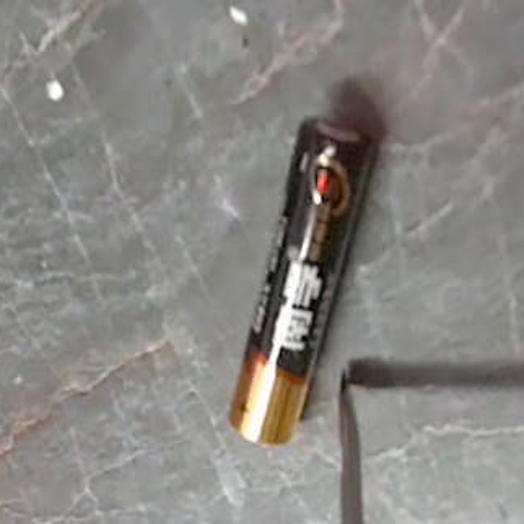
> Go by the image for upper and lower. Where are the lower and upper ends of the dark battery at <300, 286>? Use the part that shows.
<259, 443> and <343, 123>
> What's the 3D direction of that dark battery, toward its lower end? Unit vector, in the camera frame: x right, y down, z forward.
[-0.25, 0.92, 0.31]
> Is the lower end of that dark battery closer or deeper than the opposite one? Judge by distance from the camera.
Deeper
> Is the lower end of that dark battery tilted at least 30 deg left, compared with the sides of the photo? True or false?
False
